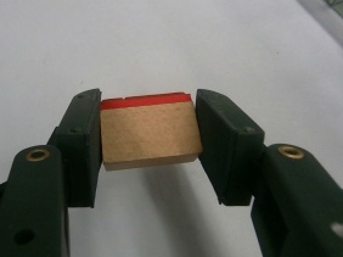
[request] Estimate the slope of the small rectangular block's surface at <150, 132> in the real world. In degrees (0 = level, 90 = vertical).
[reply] 5°
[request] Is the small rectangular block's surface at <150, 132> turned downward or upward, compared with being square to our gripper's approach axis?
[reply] up
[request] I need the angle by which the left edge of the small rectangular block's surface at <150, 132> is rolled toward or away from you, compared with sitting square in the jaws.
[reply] away by 2°
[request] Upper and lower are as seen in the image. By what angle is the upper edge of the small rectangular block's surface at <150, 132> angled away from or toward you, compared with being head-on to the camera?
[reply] away by 17°
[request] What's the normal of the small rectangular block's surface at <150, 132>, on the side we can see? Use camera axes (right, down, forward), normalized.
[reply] [0.13, -0.30, -0.95]
